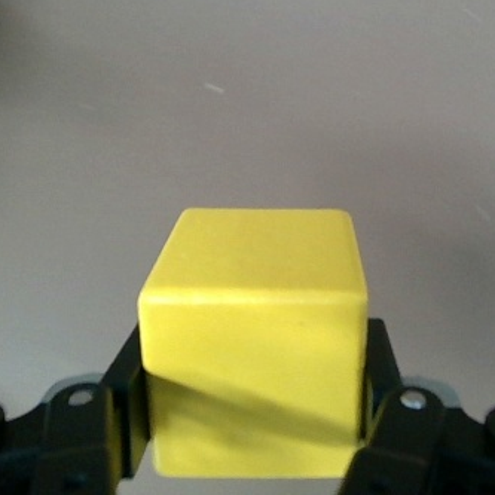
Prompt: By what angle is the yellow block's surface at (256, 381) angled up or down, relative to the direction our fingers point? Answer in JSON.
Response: {"direction": "down", "degrees": 4}

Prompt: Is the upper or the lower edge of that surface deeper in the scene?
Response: the lower edge

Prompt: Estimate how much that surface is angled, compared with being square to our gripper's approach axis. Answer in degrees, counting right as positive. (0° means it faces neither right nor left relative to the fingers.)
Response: 0

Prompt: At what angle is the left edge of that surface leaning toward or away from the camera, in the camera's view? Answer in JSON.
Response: {"direction": "away", "degrees": 4}

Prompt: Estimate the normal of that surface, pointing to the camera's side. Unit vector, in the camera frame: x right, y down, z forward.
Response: (-0.08, 0.36, -0.93)

